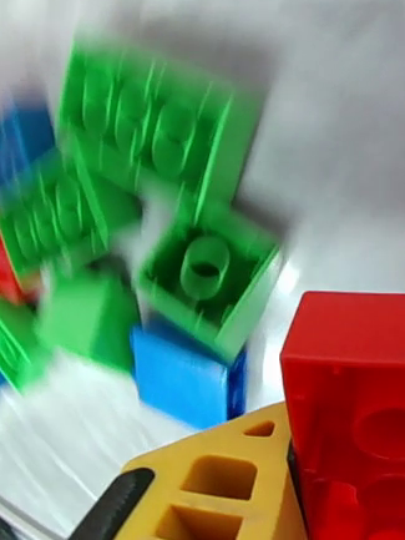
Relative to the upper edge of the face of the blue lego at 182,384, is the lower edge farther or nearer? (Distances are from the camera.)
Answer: Farther
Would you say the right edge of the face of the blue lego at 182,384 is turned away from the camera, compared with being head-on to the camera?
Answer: No
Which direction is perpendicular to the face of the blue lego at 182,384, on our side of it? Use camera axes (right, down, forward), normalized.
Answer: [-0.52, 0.31, -0.80]
